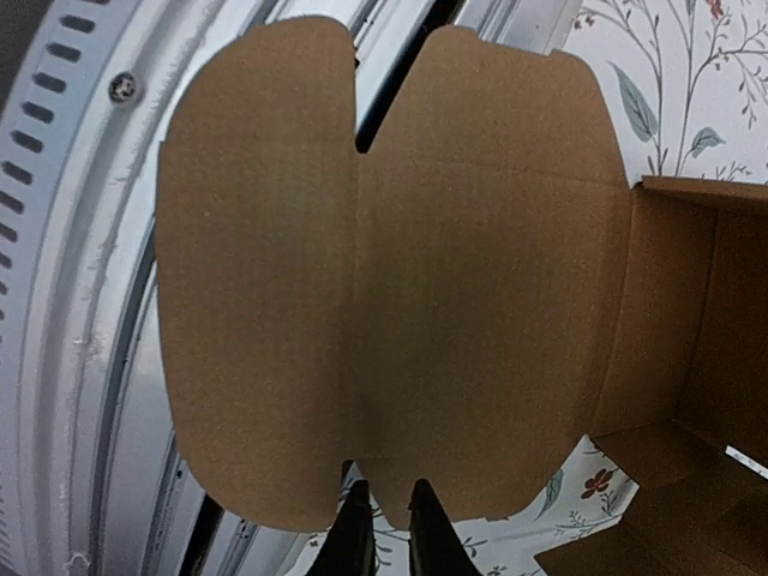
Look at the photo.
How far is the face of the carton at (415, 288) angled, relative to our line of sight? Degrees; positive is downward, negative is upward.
13
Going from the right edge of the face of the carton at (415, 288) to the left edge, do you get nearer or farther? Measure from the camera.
nearer
